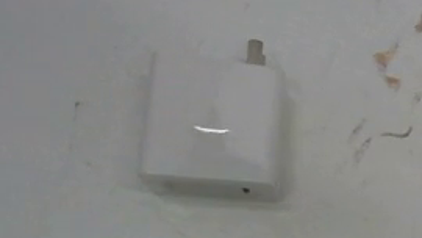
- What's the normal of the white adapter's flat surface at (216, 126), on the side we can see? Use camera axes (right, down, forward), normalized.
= [-0.14, -0.40, -0.90]
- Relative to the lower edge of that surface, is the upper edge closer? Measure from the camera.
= No.
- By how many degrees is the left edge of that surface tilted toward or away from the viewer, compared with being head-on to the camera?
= 9 degrees away from the viewer.
